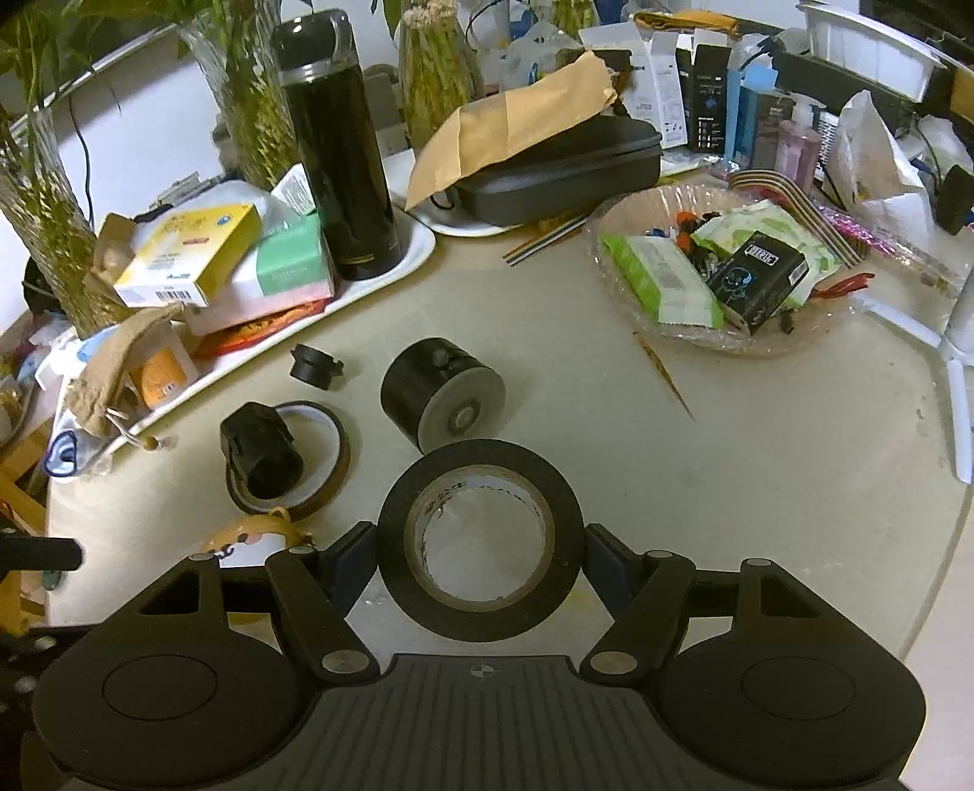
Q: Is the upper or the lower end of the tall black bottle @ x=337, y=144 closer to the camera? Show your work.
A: Ends: upper x=307, y=14; lower x=373, y=278
Axis, lower to upper (right, down, forward): [-0.08, -0.66, -0.75]
Result: upper
